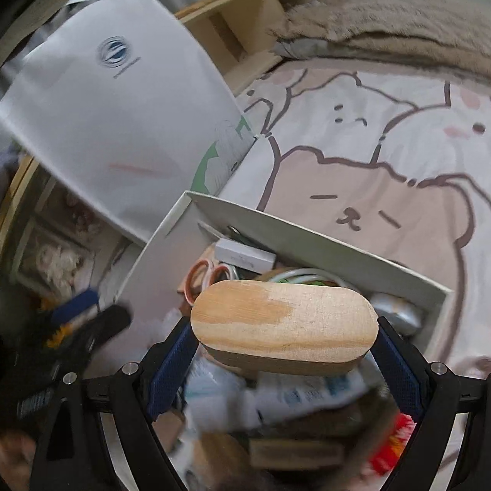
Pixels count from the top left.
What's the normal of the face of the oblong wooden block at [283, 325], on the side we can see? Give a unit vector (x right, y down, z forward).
(-0.16, -0.65, -0.74)
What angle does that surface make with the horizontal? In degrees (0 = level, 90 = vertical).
24°
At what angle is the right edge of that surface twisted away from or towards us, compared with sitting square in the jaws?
2° towards us
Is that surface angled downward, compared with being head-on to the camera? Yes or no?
No
